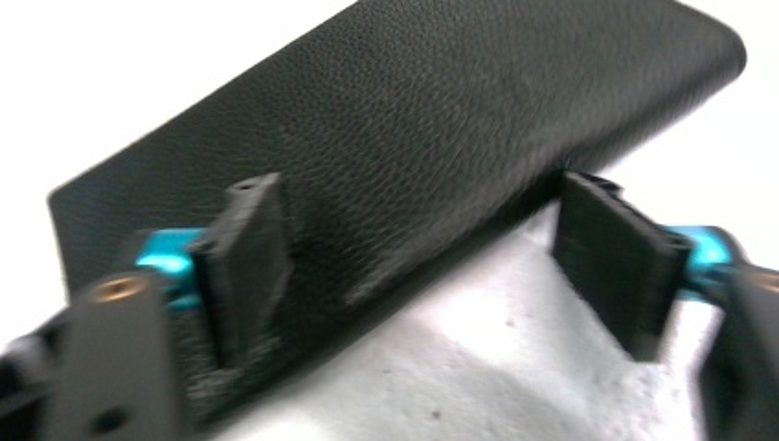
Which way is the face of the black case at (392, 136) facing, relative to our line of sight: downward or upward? upward
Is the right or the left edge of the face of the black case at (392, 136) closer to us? the right edge
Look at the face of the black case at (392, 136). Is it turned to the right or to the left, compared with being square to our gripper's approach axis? to the left
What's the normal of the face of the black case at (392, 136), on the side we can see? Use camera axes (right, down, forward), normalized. x=-0.22, y=-0.41, z=-0.88
